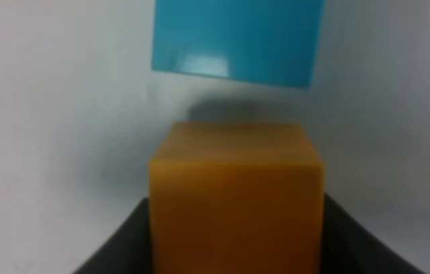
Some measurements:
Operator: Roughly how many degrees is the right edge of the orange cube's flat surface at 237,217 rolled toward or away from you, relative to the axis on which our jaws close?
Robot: 3° toward.
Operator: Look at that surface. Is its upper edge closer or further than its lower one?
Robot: Closer.
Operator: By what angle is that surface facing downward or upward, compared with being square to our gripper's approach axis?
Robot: 8° up.
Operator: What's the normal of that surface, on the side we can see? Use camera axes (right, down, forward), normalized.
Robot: [-0.02, 0.31, -0.95]
